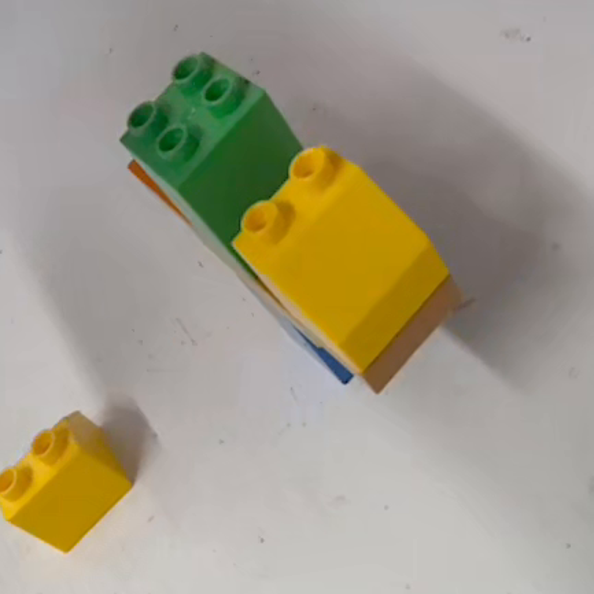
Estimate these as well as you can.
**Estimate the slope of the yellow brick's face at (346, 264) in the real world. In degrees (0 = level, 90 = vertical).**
50°

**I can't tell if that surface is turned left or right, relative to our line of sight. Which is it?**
right

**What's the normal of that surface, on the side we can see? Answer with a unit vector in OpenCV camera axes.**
[0.10, 0.04, -0.99]

